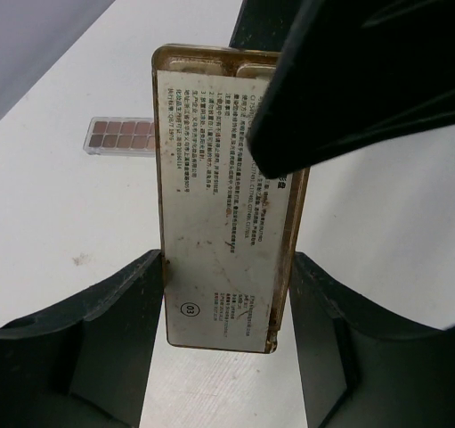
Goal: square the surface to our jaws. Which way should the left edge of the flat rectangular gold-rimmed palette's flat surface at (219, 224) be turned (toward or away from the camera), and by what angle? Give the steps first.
Normal (right, down, forward): [-0.10, 0.50, -0.86]
Line between the fingertips: [1.00, 0.00, -0.04]
Result: Turn it toward the camera by 4 degrees.
